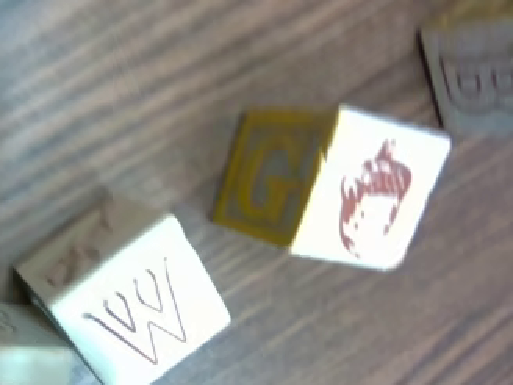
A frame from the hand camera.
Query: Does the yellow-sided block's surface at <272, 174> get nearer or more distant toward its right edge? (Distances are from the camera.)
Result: Nearer
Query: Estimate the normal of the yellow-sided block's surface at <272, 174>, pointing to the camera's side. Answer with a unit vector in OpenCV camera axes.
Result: x=-0.76, y=-0.22, z=-0.62
